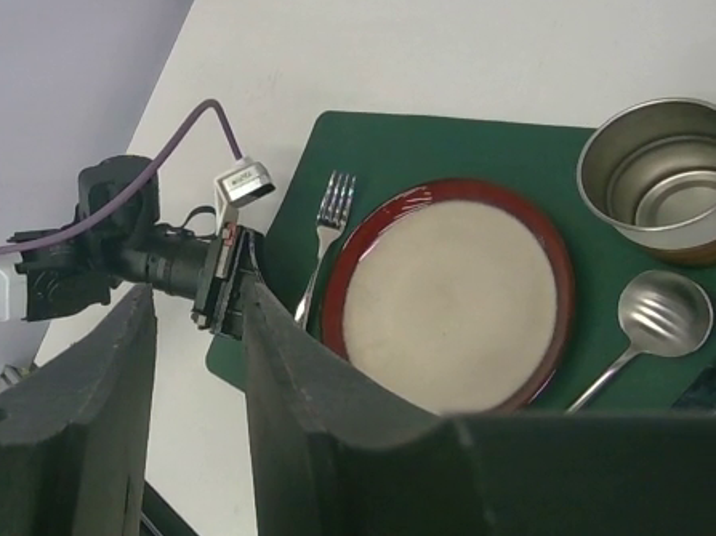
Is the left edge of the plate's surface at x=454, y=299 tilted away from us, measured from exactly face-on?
yes
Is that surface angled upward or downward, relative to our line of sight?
up
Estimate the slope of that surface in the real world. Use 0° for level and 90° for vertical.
1°
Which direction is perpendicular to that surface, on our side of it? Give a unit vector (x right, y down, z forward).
[-0.56, -0.29, -0.78]
